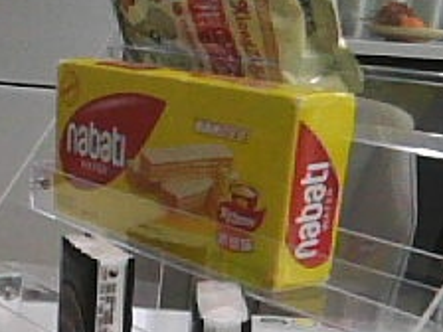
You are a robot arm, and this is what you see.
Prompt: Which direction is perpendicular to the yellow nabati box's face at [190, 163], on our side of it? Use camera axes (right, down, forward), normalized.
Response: [-0.74, 0.06, -0.67]

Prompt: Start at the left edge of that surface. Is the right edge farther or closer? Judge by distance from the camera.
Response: closer

